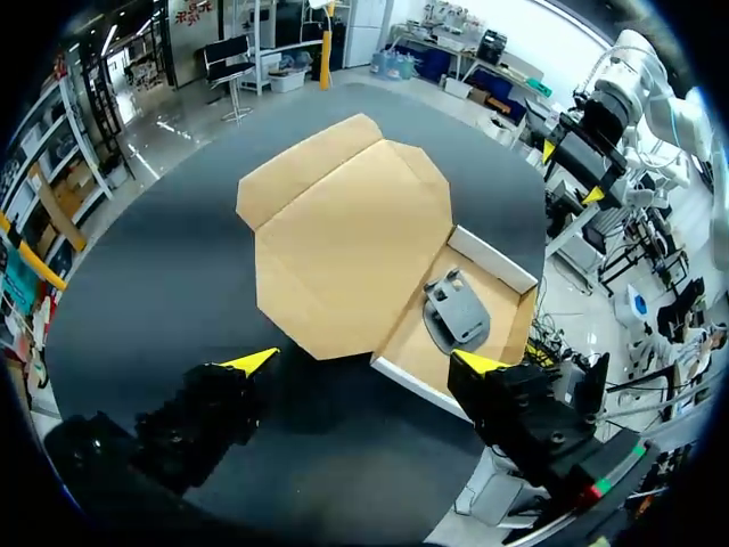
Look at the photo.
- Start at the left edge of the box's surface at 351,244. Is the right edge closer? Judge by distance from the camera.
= No.
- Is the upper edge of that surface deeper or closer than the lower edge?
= Deeper.
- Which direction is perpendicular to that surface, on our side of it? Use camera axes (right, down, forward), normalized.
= (0.52, -0.14, -0.85)
